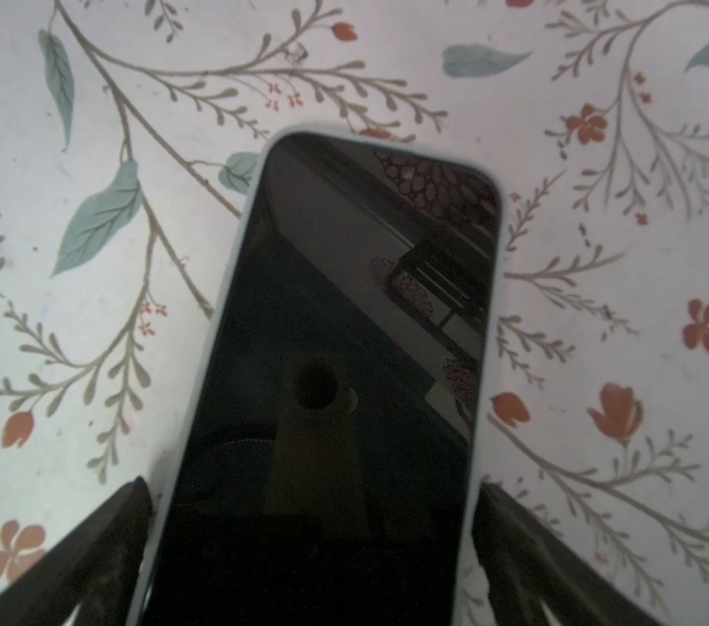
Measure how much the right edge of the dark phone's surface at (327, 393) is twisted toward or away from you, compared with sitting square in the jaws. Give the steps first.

Normal (right, down, forward): [0.14, -0.13, -0.98]
Line between the fingertips: [0.99, 0.00, 0.12]
Result: away from me by 1 deg

